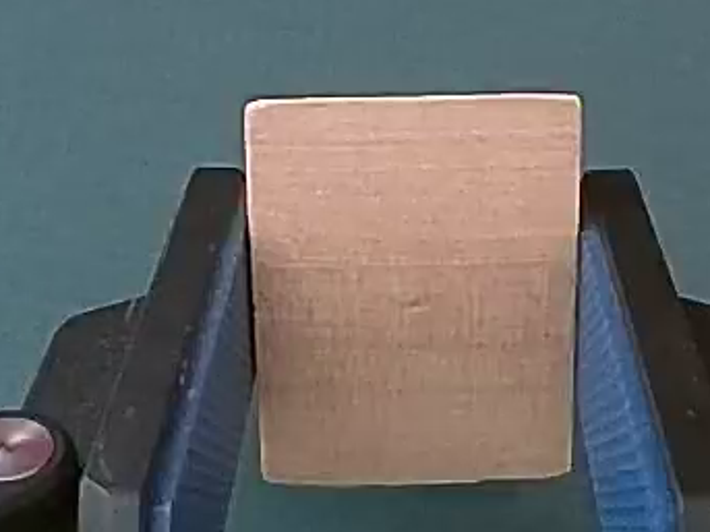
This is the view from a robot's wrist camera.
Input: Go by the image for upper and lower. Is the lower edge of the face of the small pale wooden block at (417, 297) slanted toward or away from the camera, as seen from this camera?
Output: away
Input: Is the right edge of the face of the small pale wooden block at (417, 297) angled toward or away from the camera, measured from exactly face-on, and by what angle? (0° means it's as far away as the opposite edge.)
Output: 1° toward
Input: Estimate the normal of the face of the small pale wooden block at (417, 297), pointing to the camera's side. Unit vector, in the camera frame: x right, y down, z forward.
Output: [-0.06, 0.35, -0.94]
